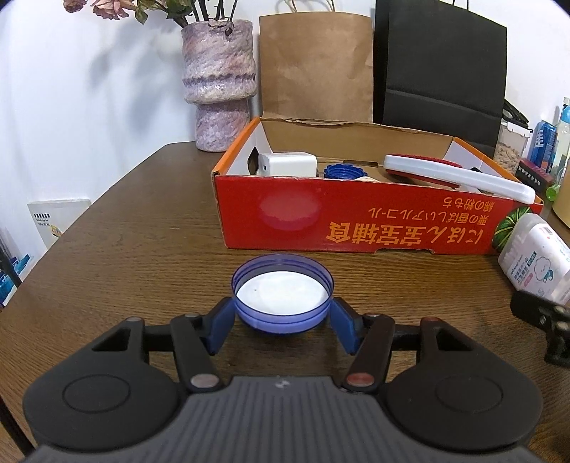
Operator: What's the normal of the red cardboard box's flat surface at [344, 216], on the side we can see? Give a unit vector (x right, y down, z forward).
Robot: x=-0.05, y=0.63, z=-0.78
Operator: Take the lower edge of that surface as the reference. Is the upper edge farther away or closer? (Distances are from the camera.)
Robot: closer
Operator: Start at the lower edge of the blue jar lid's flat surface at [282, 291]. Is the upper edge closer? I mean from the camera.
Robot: no
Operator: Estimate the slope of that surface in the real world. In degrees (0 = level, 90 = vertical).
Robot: 4°
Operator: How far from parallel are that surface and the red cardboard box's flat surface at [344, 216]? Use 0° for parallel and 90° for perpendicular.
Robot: 84°
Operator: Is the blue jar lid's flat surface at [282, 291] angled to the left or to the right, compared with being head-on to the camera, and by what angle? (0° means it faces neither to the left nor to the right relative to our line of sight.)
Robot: 3° left
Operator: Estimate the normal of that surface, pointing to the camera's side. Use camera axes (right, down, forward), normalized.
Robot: x=-0.04, y=-0.84, z=-0.54
